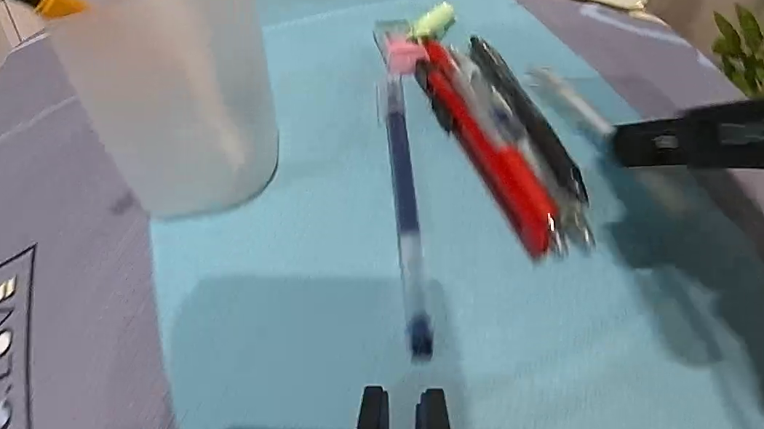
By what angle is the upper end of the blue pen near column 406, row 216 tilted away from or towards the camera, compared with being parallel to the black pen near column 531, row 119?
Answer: towards the camera by 1°
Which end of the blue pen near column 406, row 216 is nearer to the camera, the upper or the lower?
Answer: the lower end
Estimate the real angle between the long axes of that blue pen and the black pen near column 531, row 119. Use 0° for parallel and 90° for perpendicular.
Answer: 8°
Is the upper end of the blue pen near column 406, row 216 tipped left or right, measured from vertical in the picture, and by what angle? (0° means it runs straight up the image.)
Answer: left by 6°
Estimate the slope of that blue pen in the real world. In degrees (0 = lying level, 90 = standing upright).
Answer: 0°
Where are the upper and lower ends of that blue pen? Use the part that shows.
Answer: column 390, row 73 and column 422, row 359
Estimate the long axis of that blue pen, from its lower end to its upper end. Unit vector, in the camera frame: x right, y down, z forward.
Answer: x=-0.06, y=-0.78, z=0.63
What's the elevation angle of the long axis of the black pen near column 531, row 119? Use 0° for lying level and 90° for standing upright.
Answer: 3°
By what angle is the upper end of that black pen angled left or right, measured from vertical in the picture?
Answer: left by 34°
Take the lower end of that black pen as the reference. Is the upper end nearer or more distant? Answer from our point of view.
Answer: more distant
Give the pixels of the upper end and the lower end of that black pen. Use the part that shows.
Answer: column 471, row 38 and column 585, row 204
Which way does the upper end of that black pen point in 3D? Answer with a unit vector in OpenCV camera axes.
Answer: x=-0.19, y=-0.73, z=0.65
